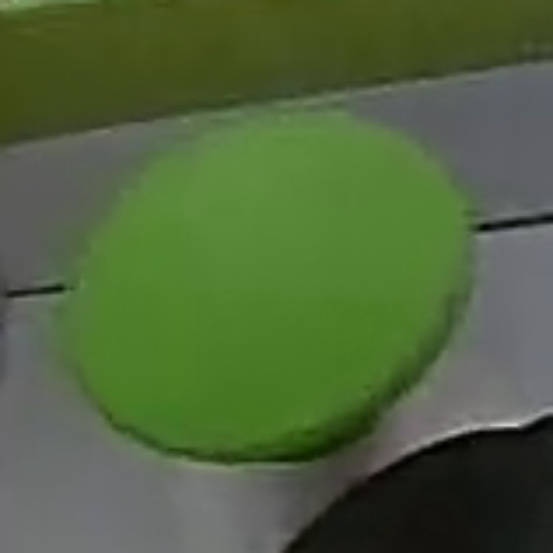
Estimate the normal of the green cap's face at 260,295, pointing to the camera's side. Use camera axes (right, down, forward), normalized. [-0.26, -0.64, -0.73]
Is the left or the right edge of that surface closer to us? right
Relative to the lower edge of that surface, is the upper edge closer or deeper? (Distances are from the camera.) deeper
